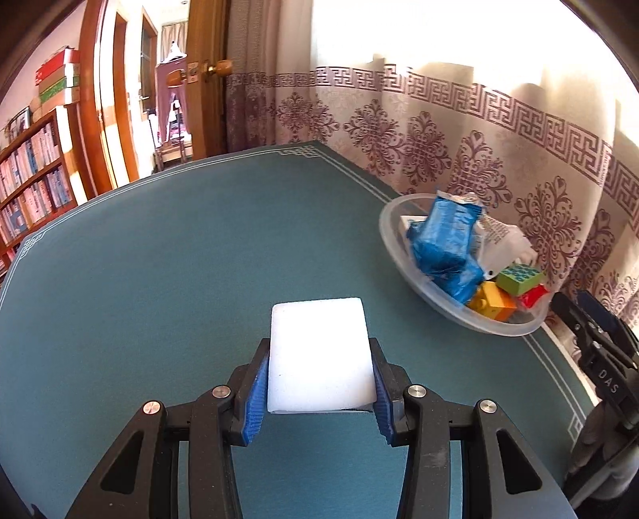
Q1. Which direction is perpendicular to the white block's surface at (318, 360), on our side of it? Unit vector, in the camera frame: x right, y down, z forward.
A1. [-0.01, -0.64, -0.77]

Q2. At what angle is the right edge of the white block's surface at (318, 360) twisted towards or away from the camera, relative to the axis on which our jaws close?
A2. towards by 1 degree

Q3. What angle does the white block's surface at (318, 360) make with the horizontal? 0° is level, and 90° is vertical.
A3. 9 degrees

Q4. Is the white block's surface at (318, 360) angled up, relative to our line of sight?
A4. yep

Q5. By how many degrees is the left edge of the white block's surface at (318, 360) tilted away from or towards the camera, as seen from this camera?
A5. away by 1 degree

